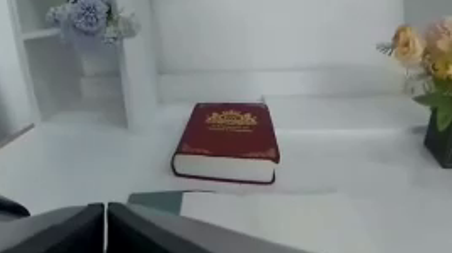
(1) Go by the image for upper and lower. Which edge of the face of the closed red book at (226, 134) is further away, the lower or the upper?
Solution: The upper edge
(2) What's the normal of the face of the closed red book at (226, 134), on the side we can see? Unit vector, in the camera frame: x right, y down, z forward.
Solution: [0.01, -0.89, -0.45]
